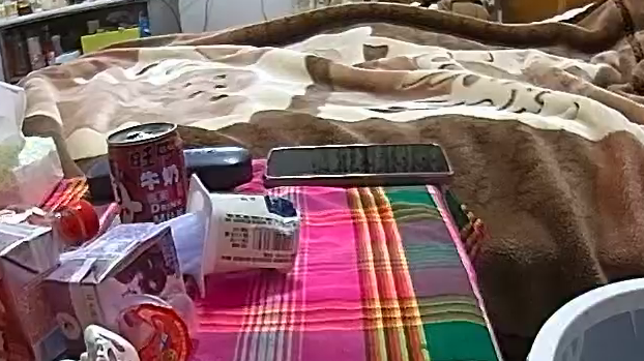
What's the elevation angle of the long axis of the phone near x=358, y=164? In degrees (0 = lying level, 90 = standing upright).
0°
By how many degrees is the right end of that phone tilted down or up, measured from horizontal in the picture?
Up by 2°
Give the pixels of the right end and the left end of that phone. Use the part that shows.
x=451, y=162 and x=264, y=169
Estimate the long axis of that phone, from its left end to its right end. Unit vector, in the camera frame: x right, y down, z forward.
x=1.00, y=-0.05, z=-0.02
